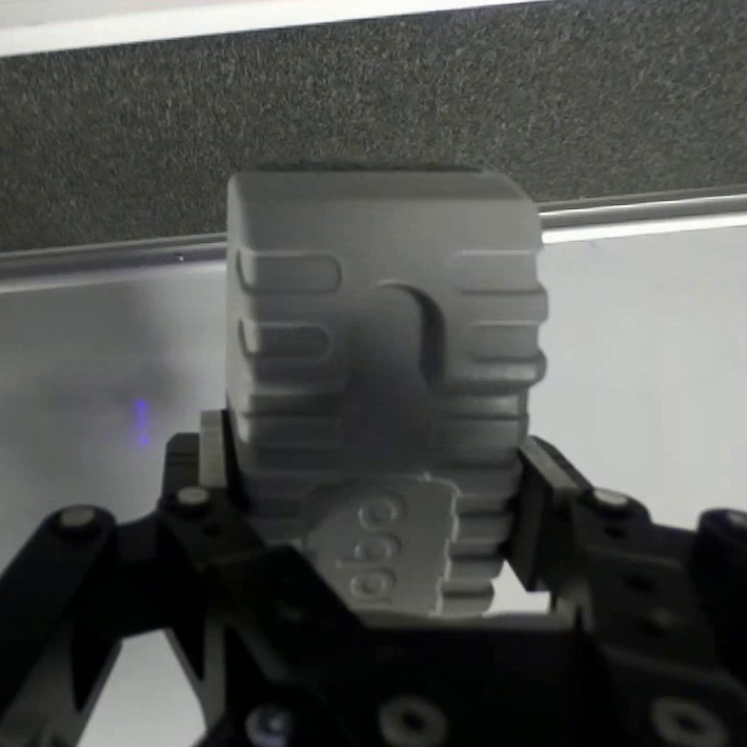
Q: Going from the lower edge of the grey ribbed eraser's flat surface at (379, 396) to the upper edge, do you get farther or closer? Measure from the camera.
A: closer
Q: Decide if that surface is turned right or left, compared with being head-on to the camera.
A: right
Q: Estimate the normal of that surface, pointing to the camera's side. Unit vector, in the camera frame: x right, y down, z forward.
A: [0.25, 0.30, -0.92]
